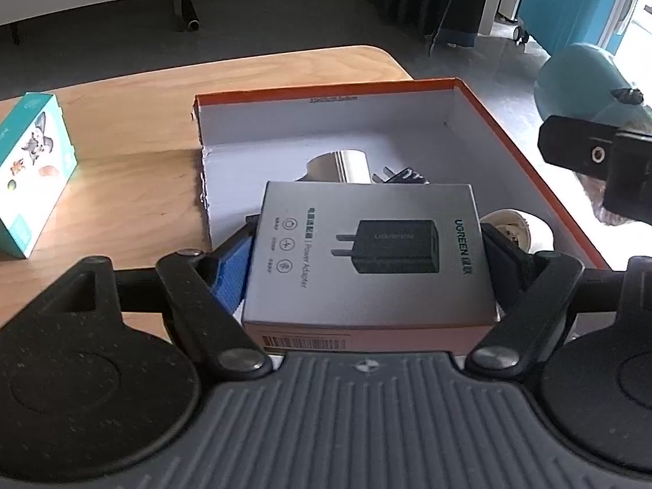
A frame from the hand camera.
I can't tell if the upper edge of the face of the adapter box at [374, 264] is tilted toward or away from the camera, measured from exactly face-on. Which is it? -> Away from the camera.
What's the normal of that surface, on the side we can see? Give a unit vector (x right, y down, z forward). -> [-0.05, -0.58, -0.81]
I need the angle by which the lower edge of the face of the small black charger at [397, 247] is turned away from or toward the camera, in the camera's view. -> Toward the camera by 35°.
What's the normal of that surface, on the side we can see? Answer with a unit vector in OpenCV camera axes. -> [-0.06, -0.58, -0.81]
